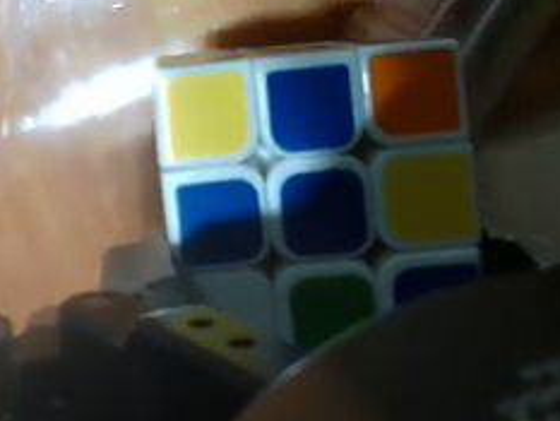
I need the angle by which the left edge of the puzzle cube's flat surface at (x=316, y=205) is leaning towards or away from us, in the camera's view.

Towards by 6°.

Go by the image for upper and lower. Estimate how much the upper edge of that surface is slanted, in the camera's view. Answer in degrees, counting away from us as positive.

-3

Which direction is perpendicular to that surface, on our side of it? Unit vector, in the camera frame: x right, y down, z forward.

[0.07, 0.06, -1.00]

